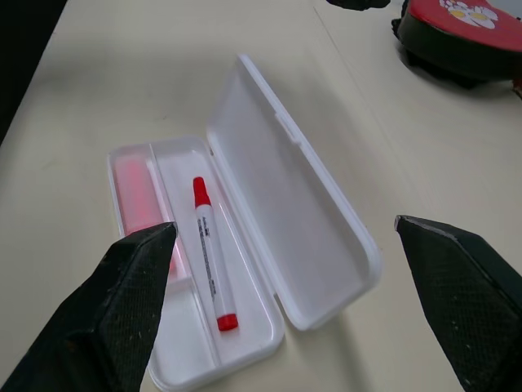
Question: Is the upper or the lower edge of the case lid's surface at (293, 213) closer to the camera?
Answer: Upper.

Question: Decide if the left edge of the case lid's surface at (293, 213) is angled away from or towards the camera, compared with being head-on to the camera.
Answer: Away.

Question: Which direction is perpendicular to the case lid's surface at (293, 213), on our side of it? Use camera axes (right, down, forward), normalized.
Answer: [-0.88, 0.10, -0.47]

